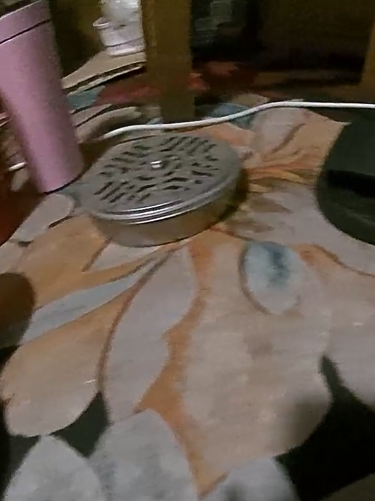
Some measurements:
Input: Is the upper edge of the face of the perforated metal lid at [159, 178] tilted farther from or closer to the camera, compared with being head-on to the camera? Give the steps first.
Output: Normal (right, down, forward): x=-0.15, y=-0.72, z=-0.67
Result: farther
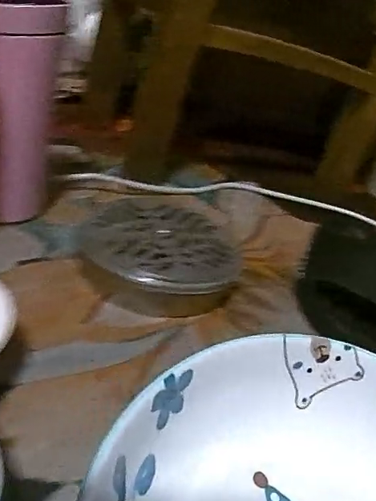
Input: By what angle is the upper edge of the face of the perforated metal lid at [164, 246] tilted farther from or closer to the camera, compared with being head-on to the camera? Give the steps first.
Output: Normal (right, down, forward): x=0.27, y=-0.80, z=-0.53
Result: farther by 56 degrees
